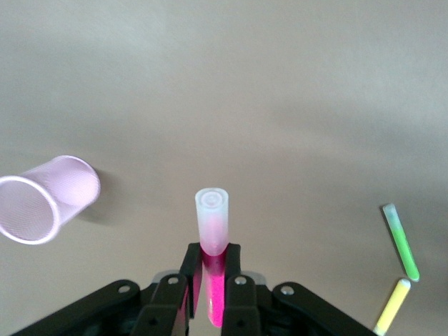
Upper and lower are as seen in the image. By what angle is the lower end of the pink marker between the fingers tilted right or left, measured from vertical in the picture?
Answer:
1° right
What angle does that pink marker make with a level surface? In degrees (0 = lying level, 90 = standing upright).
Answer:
12°
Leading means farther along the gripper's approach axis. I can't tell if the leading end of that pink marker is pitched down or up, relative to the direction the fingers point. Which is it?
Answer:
down
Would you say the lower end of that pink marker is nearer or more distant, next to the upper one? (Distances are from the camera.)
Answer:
more distant
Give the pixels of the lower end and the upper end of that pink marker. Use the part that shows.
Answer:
(215, 327) and (213, 188)
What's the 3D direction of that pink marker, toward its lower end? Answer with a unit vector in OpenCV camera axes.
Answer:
(-0.01, 0.86, 0.50)
